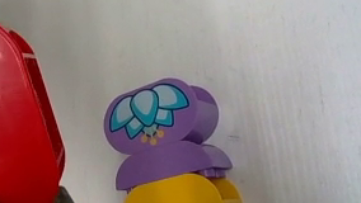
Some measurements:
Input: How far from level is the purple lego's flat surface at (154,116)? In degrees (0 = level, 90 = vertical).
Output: 1 degree
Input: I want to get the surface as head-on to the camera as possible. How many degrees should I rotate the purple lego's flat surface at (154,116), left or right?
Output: turn it right by 27 degrees
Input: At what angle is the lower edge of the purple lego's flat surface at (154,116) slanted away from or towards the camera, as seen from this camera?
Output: towards the camera by 7 degrees
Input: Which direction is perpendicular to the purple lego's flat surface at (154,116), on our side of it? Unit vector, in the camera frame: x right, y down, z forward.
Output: (-0.41, -0.13, -0.90)
